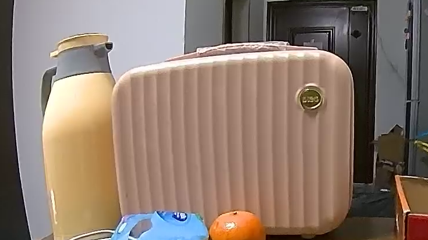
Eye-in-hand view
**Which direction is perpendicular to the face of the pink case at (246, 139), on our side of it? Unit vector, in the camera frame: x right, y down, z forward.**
[-0.28, 0.04, -0.96]

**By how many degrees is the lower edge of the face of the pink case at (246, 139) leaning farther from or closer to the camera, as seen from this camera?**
farther by 5°

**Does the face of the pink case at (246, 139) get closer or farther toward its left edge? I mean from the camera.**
farther

